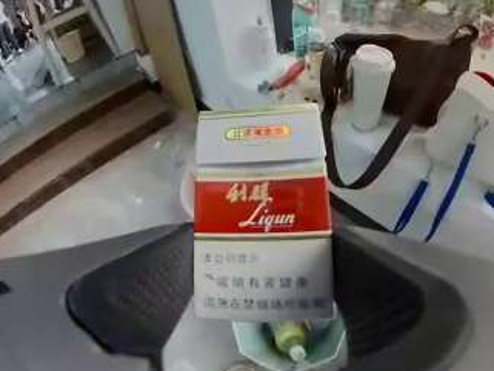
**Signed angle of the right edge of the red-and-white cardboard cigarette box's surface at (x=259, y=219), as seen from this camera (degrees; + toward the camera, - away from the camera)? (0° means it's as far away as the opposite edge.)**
6

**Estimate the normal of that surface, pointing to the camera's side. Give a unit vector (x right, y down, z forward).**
[-0.16, -0.09, -0.98]

